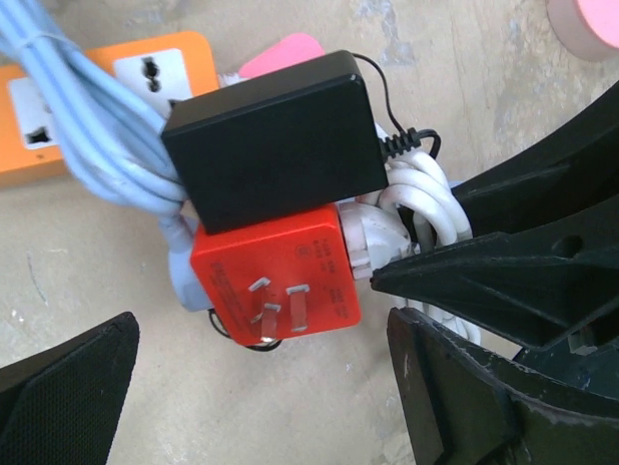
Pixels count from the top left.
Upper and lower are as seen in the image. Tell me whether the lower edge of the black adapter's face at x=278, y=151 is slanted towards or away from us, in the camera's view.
Away
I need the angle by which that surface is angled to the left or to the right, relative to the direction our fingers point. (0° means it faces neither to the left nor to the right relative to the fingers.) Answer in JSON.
{"direction": "right", "degrees": 2}
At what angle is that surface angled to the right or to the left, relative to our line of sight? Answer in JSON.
{"direction": "right", "degrees": 1}
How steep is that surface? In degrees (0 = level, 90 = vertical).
41 degrees
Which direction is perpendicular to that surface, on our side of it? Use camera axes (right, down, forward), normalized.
x=0.08, y=0.60, z=-0.80
